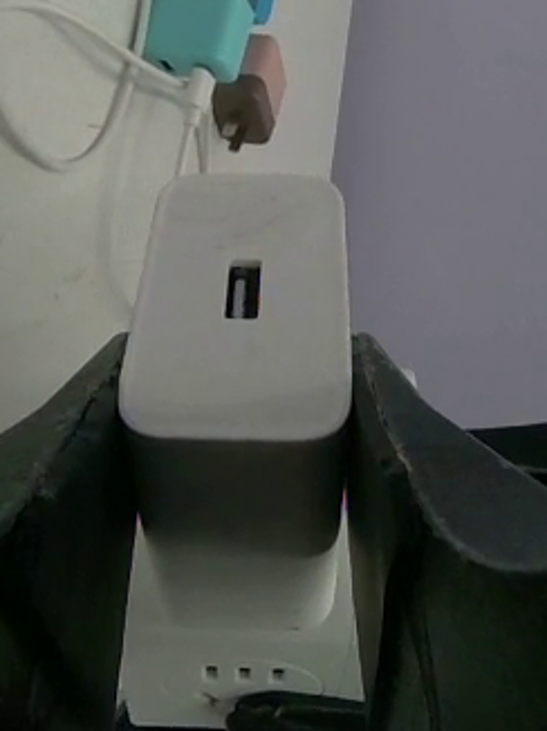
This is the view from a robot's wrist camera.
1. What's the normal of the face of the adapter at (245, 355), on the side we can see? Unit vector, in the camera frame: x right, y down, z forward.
[-0.03, -0.57, -0.82]
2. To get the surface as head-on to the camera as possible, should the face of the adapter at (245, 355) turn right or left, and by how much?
turn it 4 degrees right
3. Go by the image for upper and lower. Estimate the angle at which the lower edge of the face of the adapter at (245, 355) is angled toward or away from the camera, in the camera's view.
36 degrees toward the camera
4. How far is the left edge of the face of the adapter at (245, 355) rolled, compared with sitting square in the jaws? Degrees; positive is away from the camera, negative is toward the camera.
2
